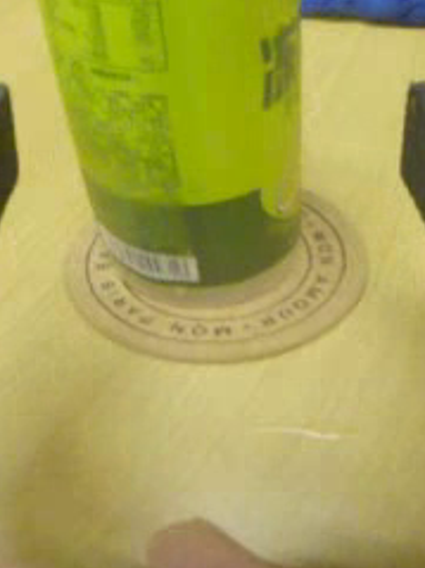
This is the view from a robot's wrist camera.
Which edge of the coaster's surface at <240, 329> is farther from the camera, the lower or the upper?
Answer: upper
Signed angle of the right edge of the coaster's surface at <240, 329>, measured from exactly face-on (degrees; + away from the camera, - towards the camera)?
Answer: -3
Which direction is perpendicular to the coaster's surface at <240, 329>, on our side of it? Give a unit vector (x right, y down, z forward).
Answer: [-0.07, -0.53, -0.84]
